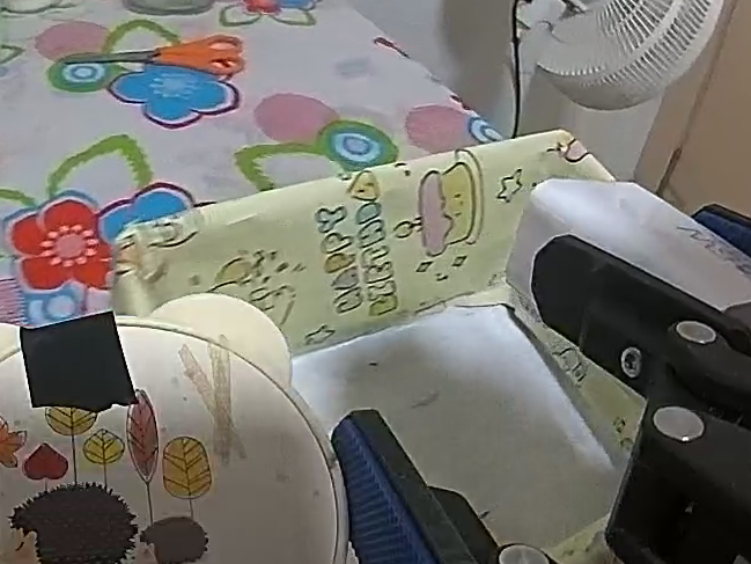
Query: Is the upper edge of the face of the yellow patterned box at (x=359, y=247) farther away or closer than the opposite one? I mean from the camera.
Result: closer
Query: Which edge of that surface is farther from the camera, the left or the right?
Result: right
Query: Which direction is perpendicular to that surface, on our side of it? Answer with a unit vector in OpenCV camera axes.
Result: [0.49, 0.63, -0.60]
